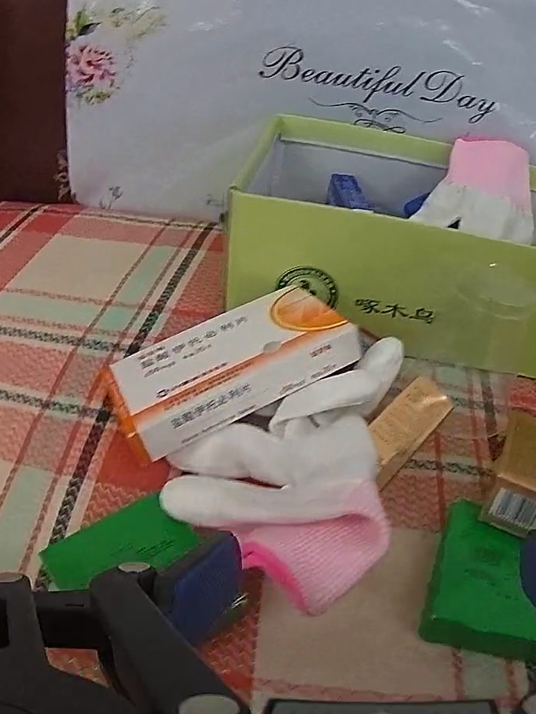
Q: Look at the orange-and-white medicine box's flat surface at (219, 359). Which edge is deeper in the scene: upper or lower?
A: Upper
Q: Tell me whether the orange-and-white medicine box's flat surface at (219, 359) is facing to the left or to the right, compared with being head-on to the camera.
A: Left
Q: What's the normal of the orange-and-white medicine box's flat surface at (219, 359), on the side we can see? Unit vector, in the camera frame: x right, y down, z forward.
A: (-0.22, -0.81, -0.55)
